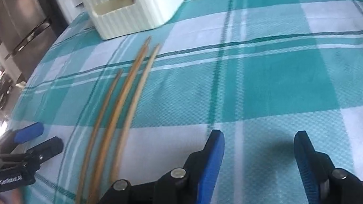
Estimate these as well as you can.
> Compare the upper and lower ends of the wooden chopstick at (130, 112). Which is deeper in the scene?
Upper
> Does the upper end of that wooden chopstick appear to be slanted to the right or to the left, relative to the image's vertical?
Right
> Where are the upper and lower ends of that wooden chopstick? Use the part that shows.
(159, 44) and (112, 183)
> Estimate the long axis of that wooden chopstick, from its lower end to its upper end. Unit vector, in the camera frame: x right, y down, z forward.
x=0.19, y=-0.81, z=0.56
